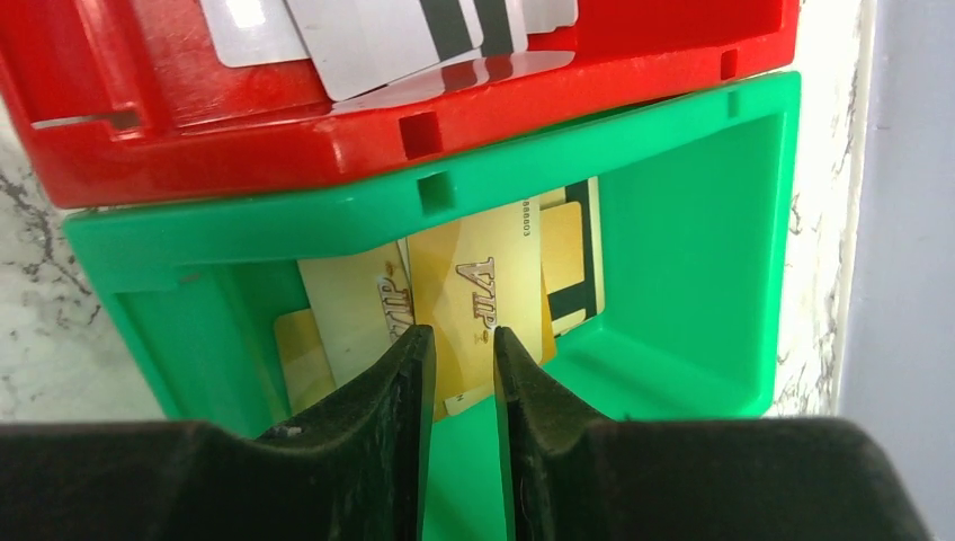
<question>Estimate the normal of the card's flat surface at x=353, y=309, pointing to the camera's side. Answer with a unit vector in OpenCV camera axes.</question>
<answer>[0.45, 0.29, -0.84]</answer>
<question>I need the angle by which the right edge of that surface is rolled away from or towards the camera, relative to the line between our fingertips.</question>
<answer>27° away.</answer>
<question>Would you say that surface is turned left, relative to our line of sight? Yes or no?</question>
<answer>No.</answer>
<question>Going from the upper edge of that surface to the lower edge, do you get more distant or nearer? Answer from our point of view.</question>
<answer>More distant.</answer>
